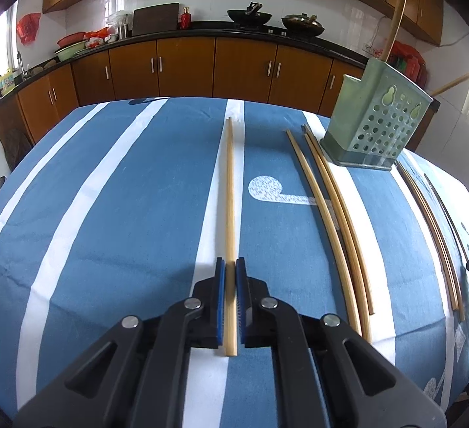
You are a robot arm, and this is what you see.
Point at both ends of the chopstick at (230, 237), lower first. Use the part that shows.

(230, 356) and (230, 117)

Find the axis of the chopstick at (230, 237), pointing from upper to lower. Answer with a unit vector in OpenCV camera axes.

[0.02, 0.78, -0.63]

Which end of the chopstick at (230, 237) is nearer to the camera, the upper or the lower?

the lower end

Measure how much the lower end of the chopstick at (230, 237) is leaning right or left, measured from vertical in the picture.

0°

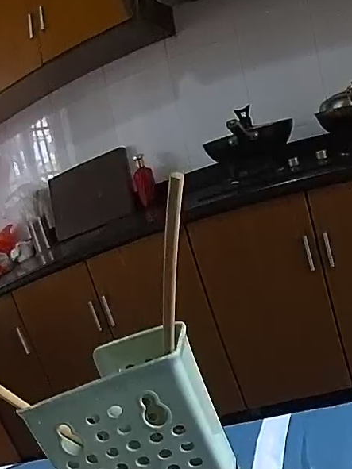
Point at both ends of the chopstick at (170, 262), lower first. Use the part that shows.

(169, 352) and (177, 172)

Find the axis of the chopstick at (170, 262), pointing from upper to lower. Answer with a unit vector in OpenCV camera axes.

[-0.03, 0.85, 0.52]

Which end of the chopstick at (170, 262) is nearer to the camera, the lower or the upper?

the upper end

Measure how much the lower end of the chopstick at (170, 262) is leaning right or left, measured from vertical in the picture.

left by 2°

